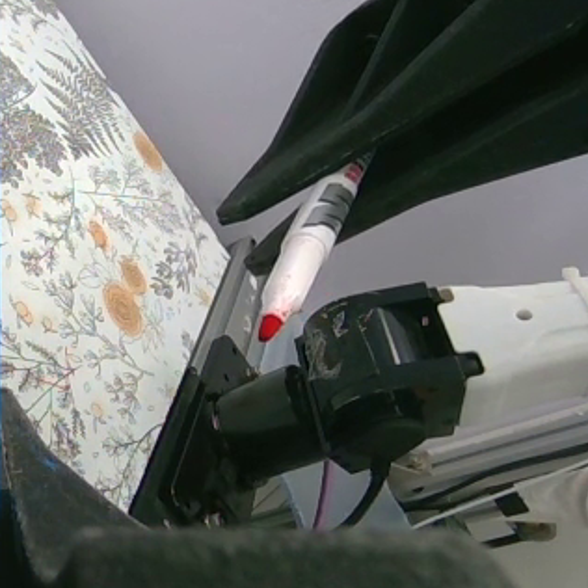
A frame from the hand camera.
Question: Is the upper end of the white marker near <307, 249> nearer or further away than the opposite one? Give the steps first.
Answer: Ends: upper <355, 152>; lower <261, 340>
Axis, lower to upper (right, down, forward): x=0.24, y=-0.53, z=0.81
Result: further away

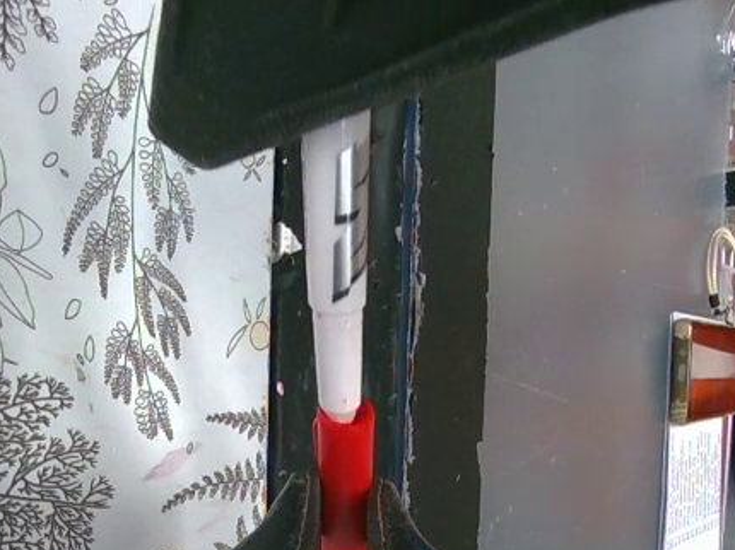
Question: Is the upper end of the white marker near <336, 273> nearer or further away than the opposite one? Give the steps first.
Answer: Ends: upper <331, 112>; lower <341, 422>
Axis, lower to upper (right, down, forward): x=0.00, y=-0.88, z=-0.47
Result: nearer

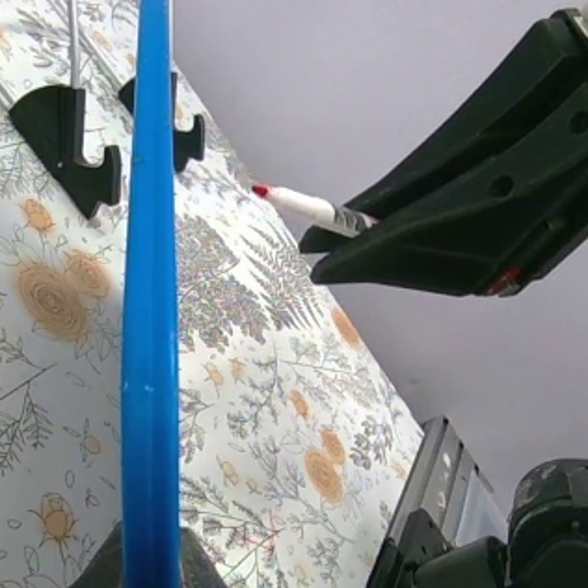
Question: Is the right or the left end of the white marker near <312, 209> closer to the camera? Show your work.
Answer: Ends: left <252, 186>; right <373, 232>
Axis, right to left (right, down, forward): x=-0.65, y=-0.17, z=-0.75
Result: left

